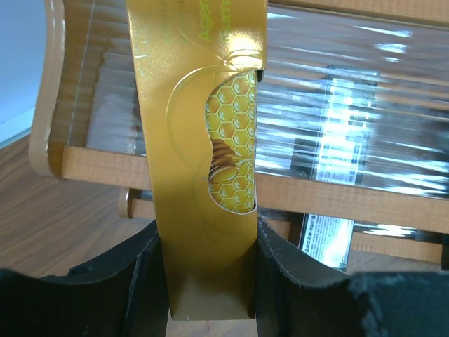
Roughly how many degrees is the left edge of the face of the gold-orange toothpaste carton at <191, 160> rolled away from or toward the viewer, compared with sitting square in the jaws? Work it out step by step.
Normal (right, down, forward): [0.03, 0.29, -0.96]
Line between the fingertips: [1.00, 0.00, 0.00]
Result: Toward the viewer by 2°
